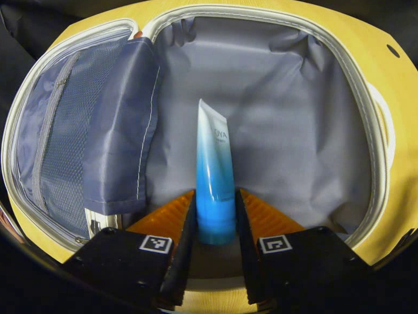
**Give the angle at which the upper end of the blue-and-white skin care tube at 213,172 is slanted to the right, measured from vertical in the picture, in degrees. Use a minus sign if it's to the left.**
-2

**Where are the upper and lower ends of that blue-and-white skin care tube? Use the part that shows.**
211,99 and 217,244

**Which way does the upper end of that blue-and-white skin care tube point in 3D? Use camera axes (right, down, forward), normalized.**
x=-0.02, y=-0.99, z=0.12

